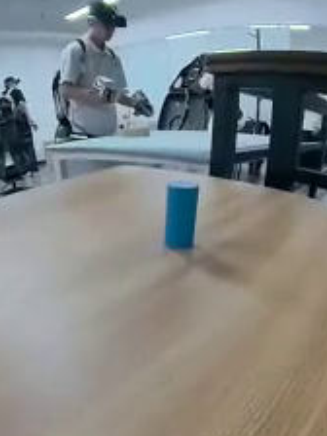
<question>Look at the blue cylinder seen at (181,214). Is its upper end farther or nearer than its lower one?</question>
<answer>nearer</answer>
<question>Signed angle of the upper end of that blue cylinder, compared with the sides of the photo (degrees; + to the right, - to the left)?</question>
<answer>4</answer>
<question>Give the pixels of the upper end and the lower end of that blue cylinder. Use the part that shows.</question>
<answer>(183,179) and (178,248)</answer>
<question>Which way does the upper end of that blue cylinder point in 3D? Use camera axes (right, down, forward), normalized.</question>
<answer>(0.03, -0.95, -0.31)</answer>
